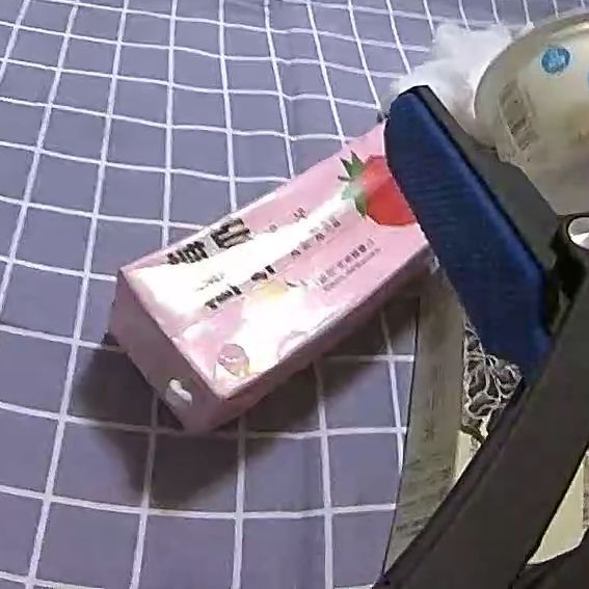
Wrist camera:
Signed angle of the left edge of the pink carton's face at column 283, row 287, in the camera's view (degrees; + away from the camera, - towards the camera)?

-18

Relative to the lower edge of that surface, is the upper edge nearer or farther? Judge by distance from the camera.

Farther.

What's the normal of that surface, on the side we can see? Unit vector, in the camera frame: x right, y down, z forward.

x=0.28, y=-0.47, z=-0.83

